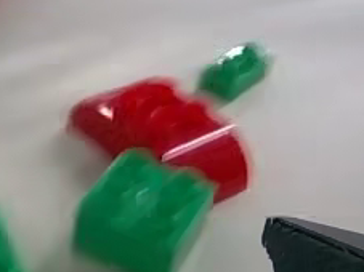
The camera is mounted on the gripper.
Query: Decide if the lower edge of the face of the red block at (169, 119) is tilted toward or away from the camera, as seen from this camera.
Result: Toward.
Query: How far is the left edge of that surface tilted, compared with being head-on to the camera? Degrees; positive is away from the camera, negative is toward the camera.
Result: -9
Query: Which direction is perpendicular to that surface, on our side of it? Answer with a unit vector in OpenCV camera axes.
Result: [0.12, -0.73, -0.68]
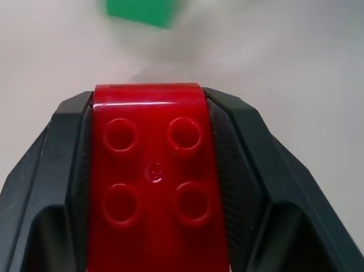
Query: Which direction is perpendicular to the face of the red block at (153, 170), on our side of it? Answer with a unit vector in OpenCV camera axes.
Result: [0.15, -0.30, -0.94]
